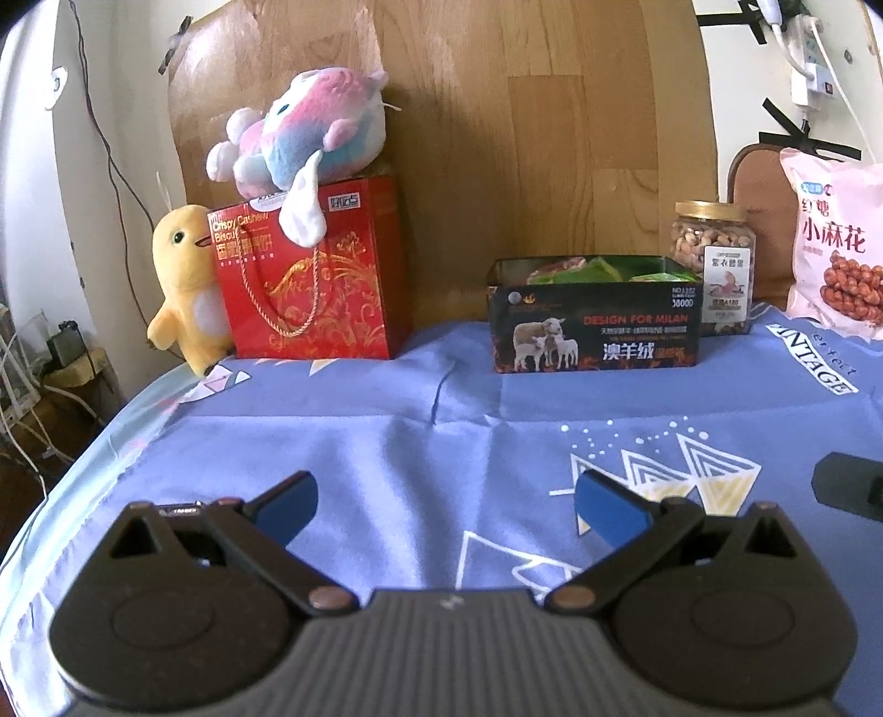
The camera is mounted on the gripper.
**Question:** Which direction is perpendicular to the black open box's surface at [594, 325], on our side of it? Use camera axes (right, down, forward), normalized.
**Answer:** [-0.18, 0.41, -0.90]

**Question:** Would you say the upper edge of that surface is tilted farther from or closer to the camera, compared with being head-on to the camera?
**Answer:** Closer to the camera.

